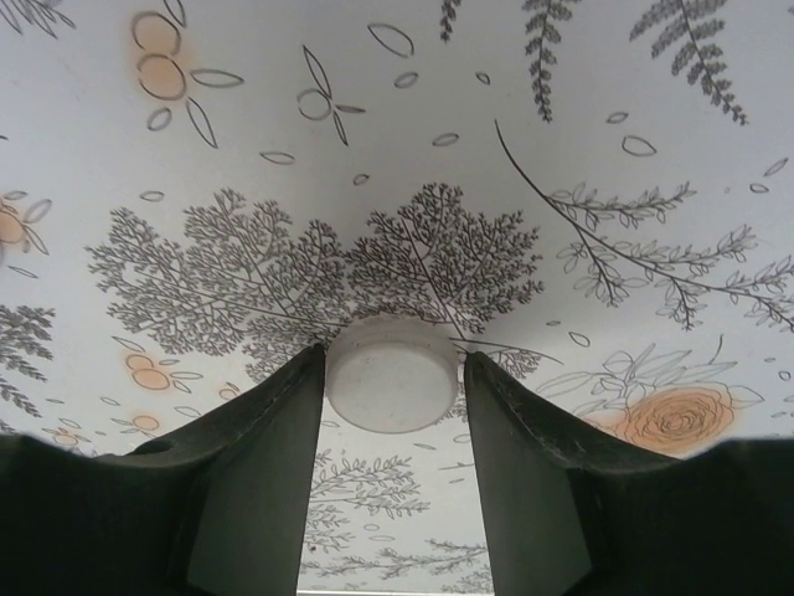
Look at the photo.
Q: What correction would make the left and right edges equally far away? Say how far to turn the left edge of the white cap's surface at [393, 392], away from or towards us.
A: turn it towards us by 1°
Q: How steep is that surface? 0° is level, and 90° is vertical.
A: 3°
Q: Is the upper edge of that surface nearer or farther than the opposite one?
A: nearer
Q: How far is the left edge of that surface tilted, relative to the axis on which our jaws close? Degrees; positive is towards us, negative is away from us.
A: 0
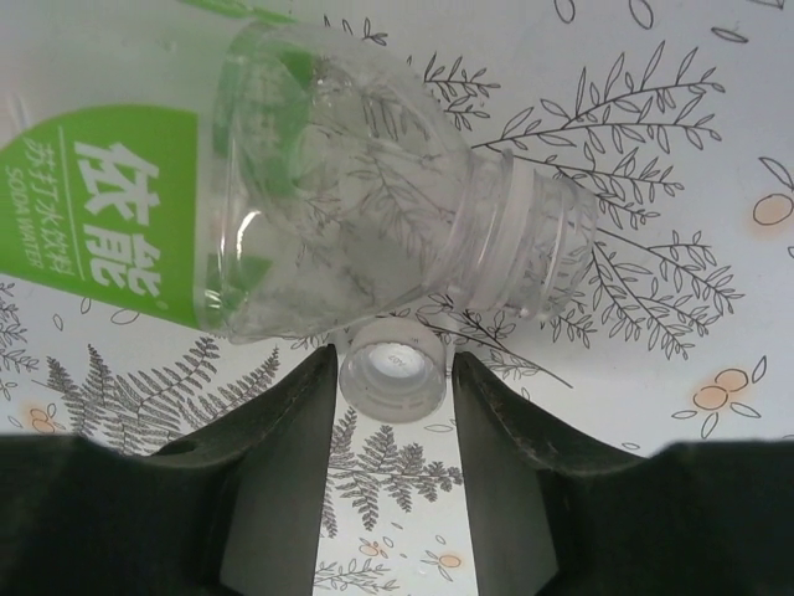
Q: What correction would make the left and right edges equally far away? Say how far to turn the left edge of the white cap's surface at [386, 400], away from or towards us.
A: turn it towards us by 3°
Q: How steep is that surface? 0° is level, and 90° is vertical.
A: 10°
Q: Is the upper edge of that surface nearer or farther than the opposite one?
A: nearer
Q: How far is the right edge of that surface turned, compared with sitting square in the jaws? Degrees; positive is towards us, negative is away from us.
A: 1
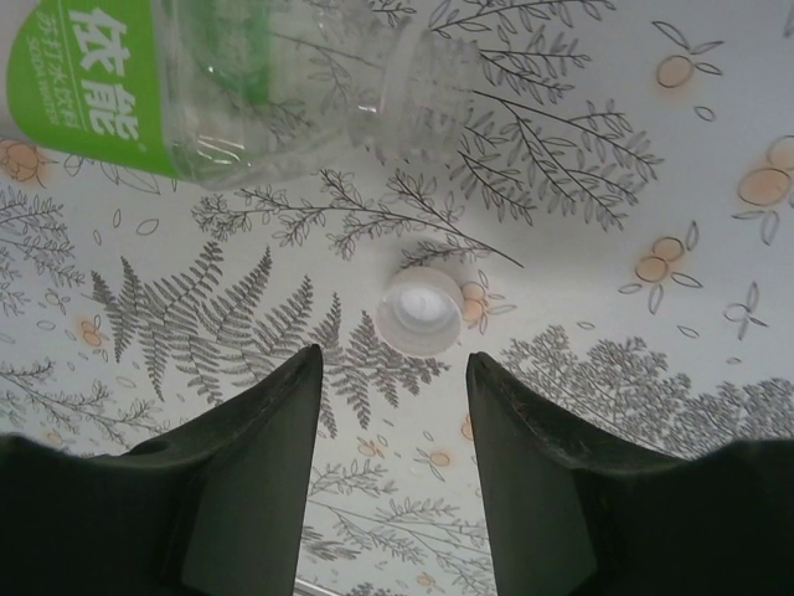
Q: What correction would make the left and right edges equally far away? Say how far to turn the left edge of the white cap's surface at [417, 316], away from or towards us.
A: turn it towards us by 7°
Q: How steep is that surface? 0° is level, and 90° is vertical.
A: 6°
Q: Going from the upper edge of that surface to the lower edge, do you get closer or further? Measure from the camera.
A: further
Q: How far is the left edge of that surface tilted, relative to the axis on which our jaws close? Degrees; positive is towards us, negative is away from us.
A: -7
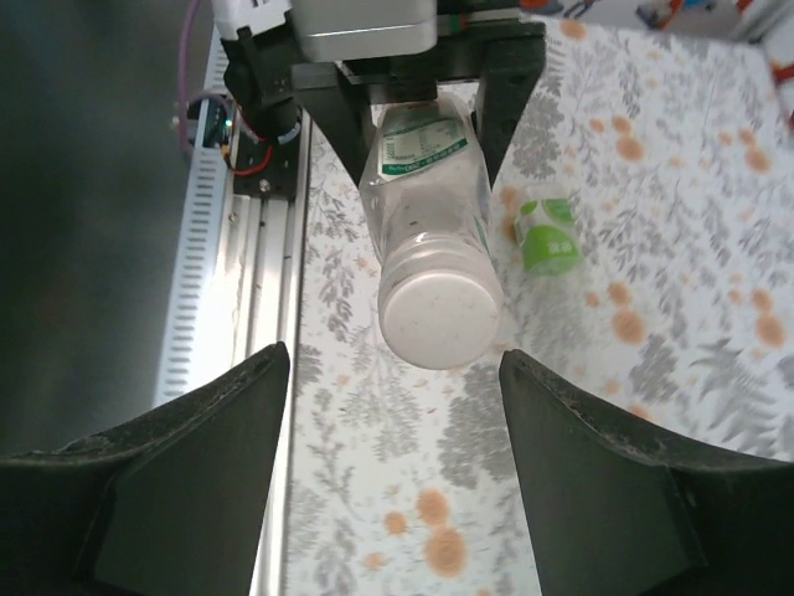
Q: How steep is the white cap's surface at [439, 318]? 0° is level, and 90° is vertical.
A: 50°
